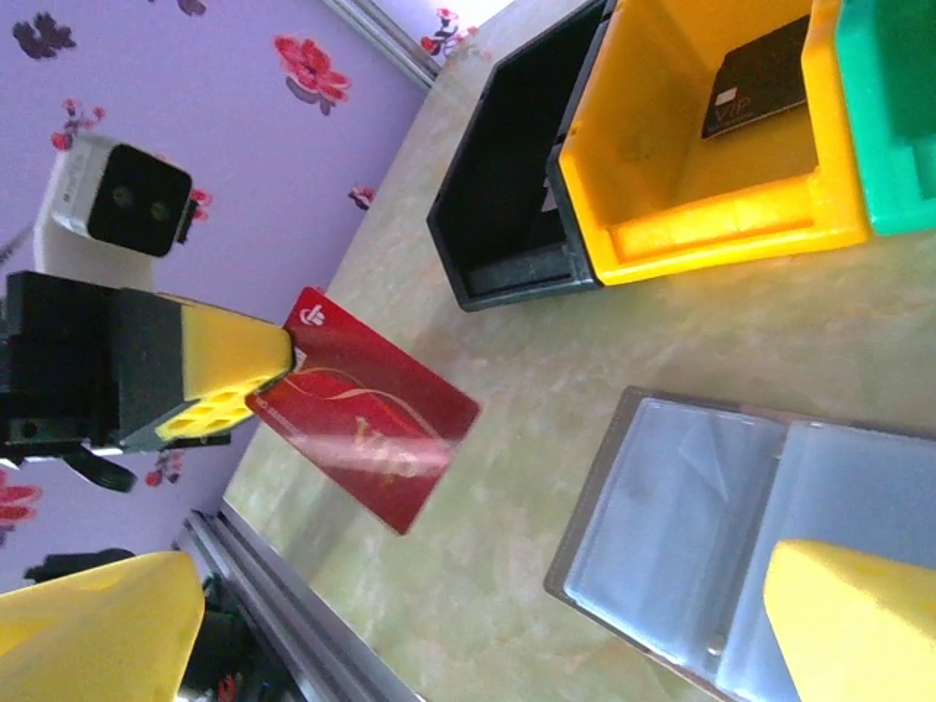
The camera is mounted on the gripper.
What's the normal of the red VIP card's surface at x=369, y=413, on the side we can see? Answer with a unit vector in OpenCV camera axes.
(-0.36, -0.10, -0.93)

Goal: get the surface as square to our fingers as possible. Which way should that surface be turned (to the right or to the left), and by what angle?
Turn it right by 23°

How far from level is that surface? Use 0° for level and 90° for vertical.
38°

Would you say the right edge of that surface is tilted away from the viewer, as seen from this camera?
No

